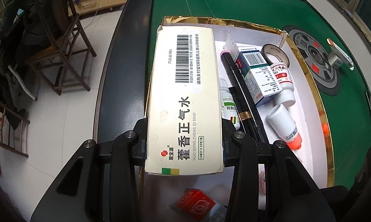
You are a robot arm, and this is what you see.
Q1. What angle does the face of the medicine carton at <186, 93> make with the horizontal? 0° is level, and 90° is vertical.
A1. 10 degrees

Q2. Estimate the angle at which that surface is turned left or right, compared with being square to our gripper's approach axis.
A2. 2 degrees left

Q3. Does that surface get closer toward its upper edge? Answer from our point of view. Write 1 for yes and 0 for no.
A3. 0

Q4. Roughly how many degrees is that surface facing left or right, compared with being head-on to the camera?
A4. 0 degrees

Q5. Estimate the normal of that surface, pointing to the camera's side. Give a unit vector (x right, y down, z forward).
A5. x=0.00, y=-0.22, z=-0.98

